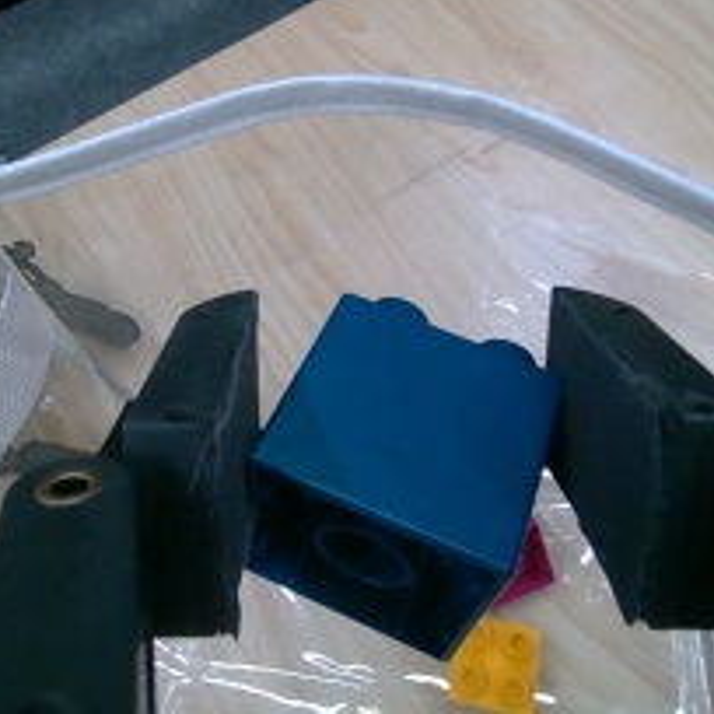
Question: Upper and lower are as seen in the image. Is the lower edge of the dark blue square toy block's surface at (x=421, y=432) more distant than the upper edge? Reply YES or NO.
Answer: NO

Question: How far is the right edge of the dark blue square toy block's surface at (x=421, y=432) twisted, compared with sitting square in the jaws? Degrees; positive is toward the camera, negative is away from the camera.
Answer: -6

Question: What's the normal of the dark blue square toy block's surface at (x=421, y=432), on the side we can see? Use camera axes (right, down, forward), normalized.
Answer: x=0.14, y=-0.61, z=-0.78

